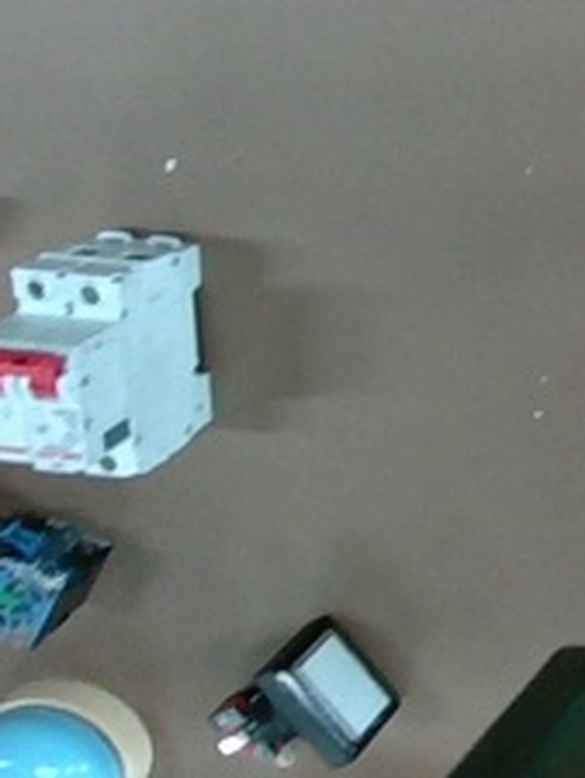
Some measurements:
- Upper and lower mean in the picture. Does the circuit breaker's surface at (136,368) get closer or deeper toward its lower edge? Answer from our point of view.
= Deeper
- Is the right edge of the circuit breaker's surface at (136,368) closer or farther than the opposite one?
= Farther
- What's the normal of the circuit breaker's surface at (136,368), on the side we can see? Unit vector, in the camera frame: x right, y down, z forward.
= x=0.85, y=0.14, z=-0.50
